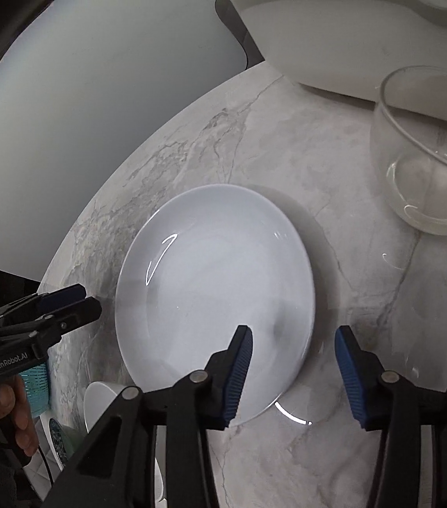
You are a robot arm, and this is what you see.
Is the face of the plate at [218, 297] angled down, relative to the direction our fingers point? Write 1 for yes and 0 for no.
0
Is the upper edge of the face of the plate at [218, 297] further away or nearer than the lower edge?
further away
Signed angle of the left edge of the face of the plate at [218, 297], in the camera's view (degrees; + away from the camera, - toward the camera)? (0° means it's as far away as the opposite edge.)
35
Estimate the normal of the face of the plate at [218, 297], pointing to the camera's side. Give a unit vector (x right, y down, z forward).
(-0.54, -0.30, -0.78)
